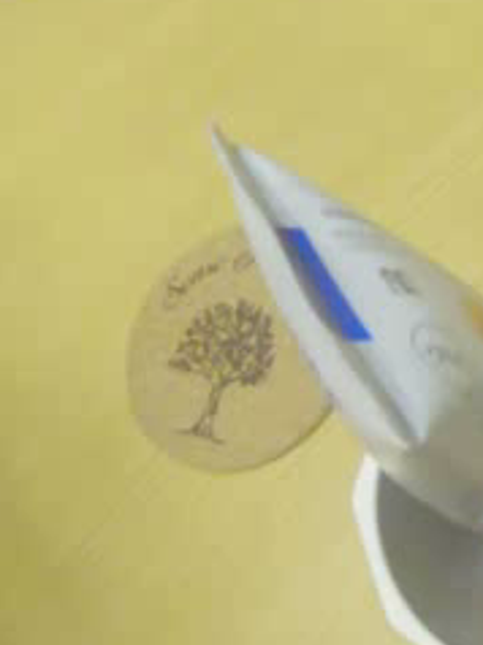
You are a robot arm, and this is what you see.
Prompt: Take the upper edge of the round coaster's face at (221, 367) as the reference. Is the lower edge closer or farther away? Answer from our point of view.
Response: Closer.

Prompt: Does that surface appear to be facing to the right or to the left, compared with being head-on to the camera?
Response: Left.

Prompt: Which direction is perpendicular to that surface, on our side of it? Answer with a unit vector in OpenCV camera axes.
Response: [-0.56, -0.40, -0.73]

